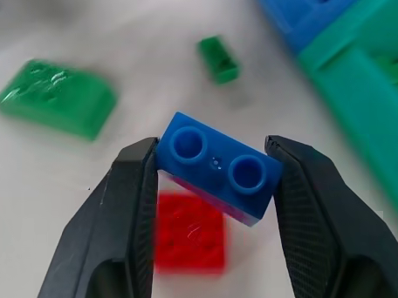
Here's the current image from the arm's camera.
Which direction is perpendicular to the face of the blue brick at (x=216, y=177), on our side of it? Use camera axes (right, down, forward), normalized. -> x=-0.17, y=-0.10, z=-0.98
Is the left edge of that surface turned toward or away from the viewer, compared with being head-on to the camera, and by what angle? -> 7 degrees away
